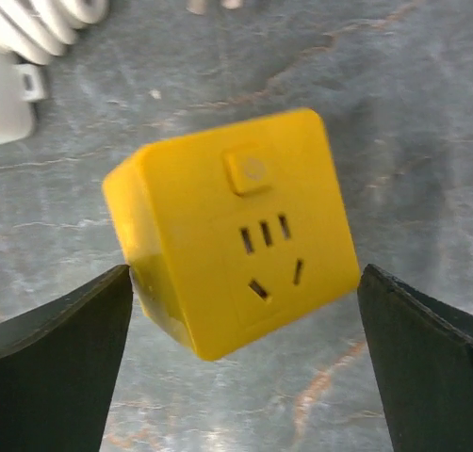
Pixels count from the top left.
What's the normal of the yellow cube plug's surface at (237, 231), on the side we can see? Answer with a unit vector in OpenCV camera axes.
(0.36, -0.02, -0.93)
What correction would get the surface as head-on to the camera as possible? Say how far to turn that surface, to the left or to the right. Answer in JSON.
{"turn": "left", "degrees": 21}
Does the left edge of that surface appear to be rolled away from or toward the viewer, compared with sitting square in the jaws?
toward
